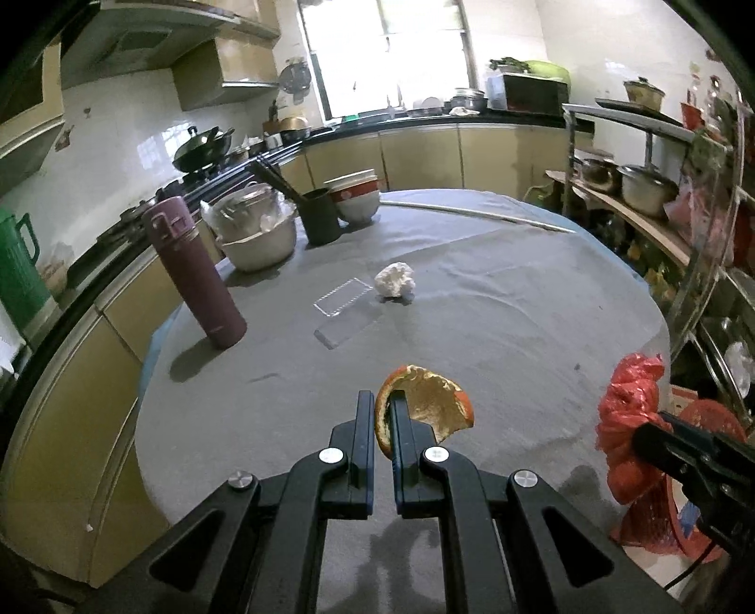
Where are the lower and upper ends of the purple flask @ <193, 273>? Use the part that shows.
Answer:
<234, 344> and <158, 200>
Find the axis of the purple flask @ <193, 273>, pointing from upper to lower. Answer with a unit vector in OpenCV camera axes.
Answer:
[0.15, 0.77, 0.62]
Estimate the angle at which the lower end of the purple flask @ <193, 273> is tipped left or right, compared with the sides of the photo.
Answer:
Right by 28 deg
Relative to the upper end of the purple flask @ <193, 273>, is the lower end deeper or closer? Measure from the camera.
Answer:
Deeper
